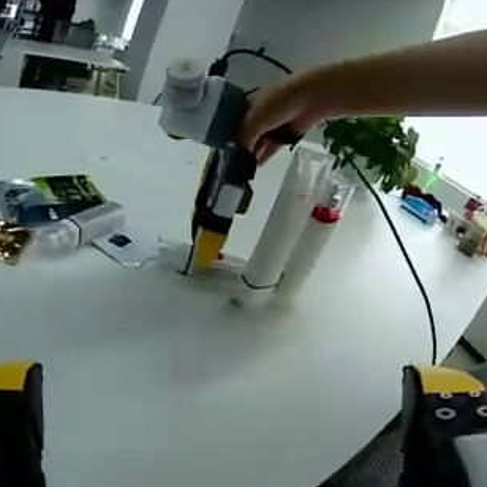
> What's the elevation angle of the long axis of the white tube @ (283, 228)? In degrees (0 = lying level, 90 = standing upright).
88 degrees
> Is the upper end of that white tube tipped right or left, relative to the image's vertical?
Right
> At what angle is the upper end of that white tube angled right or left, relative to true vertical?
Left by 1 degree
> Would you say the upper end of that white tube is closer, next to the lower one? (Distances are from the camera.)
Yep
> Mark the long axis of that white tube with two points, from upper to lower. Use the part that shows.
(318, 149) and (245, 306)
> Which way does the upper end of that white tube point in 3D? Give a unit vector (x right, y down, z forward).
x=0.35, y=-0.83, z=-0.44
